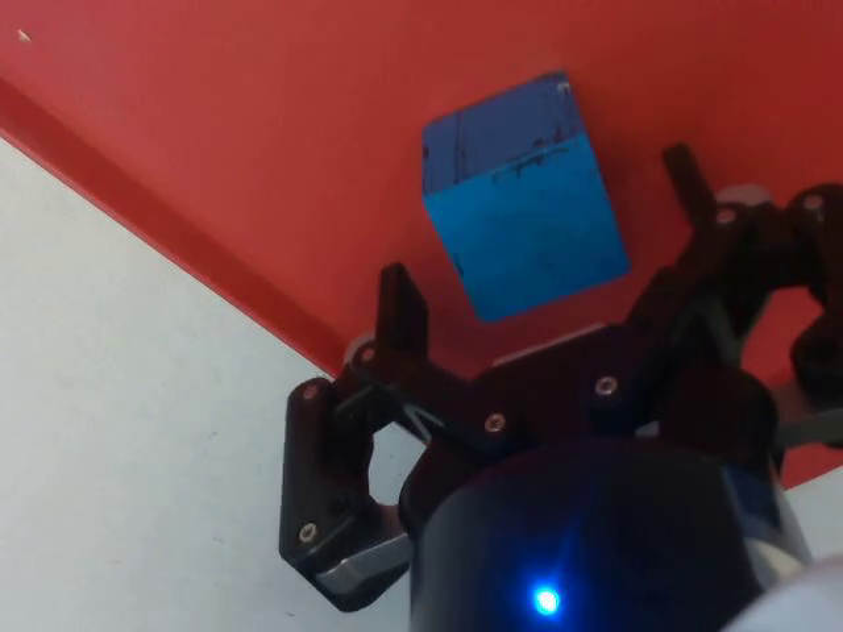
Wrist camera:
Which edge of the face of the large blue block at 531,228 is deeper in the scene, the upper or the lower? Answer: the lower edge
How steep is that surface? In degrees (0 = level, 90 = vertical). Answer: 1 deg
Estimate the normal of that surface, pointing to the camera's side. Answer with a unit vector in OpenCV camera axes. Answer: [-0.03, 0.59, -0.81]
